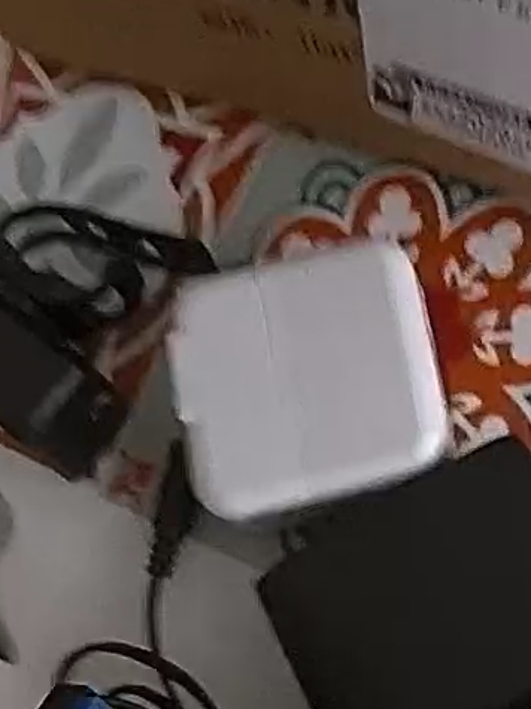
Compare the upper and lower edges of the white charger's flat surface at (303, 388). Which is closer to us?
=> the lower edge
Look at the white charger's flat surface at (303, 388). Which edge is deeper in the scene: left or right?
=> the left edge
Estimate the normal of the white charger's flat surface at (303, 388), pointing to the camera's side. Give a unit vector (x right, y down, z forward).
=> (-0.26, -0.29, -0.92)
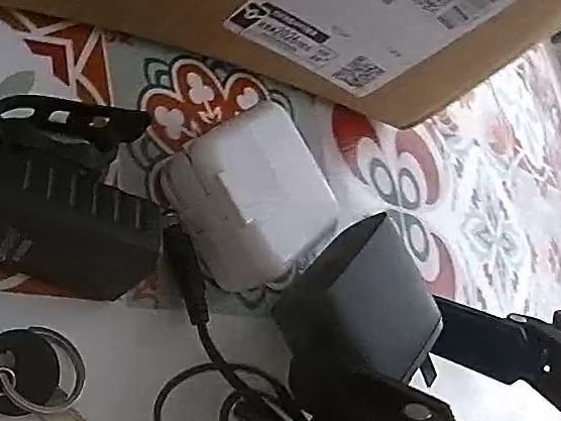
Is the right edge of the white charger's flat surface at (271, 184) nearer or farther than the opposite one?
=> farther
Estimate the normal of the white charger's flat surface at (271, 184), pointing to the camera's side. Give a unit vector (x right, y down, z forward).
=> (0.66, -0.29, -0.69)
